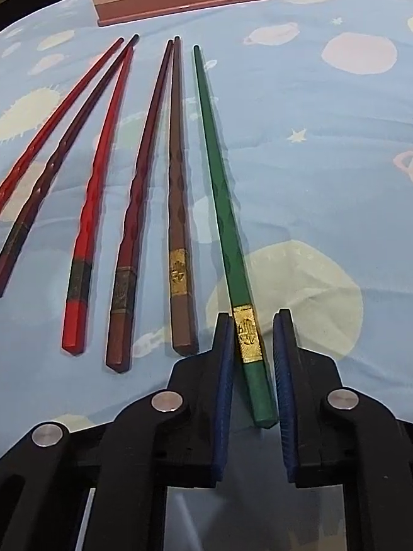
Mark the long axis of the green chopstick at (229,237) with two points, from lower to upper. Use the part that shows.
(267,428) and (196,46)
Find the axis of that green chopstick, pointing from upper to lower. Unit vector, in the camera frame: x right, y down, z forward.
(0.11, 0.83, -0.54)
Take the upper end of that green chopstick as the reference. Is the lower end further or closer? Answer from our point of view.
Closer
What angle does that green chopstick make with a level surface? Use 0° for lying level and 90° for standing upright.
1 degree
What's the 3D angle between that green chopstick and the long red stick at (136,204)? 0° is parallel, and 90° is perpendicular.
6 degrees
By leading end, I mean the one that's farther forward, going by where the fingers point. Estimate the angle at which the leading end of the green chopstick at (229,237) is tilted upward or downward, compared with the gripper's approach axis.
Up by 36 degrees
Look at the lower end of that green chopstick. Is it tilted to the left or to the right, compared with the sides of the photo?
Right
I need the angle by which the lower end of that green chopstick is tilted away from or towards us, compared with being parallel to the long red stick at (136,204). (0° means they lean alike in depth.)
Towards by 1 degree
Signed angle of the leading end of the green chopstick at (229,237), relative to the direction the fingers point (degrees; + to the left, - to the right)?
13
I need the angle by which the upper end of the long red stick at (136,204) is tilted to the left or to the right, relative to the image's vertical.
Right by 9 degrees
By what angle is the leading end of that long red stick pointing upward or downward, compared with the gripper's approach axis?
Up by 37 degrees
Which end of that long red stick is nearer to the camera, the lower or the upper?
Lower
